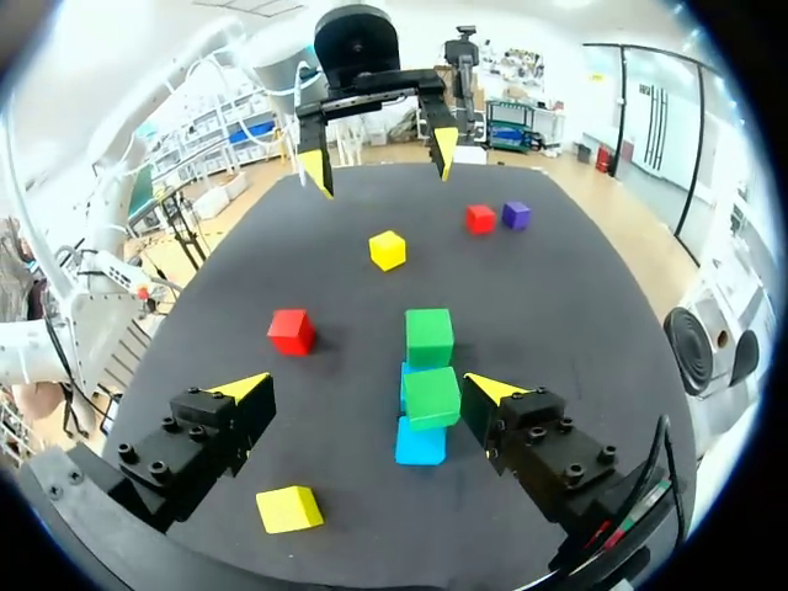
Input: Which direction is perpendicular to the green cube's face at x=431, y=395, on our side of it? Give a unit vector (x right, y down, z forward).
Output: x=-0.05, y=-0.68, z=-0.73
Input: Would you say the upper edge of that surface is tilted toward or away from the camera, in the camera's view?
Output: away from the camera
